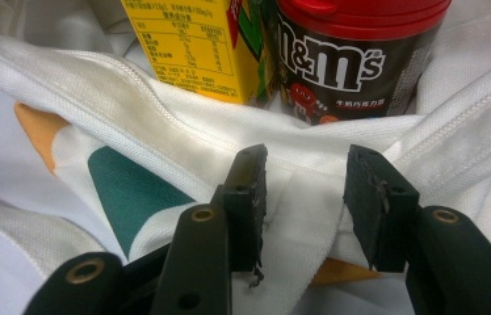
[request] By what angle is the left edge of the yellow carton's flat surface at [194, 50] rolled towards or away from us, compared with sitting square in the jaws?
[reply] 15 degrees away
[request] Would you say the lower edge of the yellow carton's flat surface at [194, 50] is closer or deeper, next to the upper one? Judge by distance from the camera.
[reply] Deeper
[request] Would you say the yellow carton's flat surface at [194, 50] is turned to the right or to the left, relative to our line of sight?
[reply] Left
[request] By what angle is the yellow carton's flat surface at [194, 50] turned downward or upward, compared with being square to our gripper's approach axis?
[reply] 33 degrees down
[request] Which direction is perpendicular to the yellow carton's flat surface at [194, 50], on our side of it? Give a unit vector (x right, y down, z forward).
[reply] x=-0.33, y=0.74, z=-0.58
